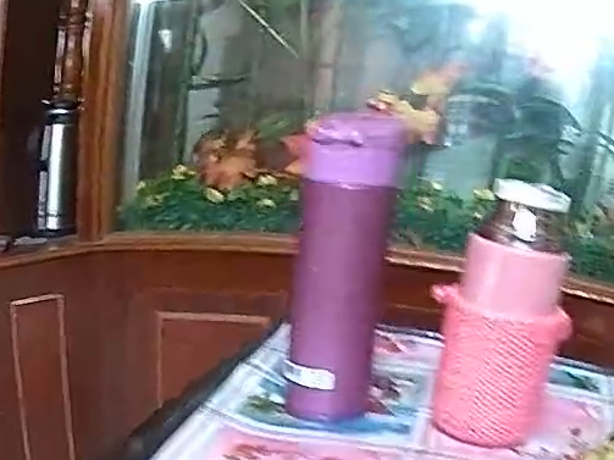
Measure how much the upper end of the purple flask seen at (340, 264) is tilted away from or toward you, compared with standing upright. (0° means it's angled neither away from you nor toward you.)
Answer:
1 degree toward
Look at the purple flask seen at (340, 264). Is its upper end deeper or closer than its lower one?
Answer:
Closer
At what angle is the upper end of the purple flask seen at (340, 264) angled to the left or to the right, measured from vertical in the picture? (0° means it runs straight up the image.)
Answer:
8 degrees right
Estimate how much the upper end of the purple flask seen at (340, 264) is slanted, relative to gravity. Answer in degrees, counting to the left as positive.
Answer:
0
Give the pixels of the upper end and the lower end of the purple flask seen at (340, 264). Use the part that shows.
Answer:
(362, 111) and (321, 421)
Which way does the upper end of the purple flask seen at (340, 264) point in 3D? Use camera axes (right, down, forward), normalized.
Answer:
(0.09, -0.99, -0.14)
